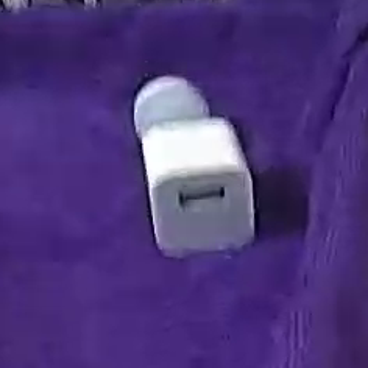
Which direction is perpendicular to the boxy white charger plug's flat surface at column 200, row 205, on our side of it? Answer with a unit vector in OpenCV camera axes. (0.09, 0.45, -0.89)
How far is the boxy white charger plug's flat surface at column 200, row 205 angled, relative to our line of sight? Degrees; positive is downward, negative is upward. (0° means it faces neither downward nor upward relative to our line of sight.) 28
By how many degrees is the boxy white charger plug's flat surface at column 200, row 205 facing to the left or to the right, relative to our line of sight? right by 7 degrees
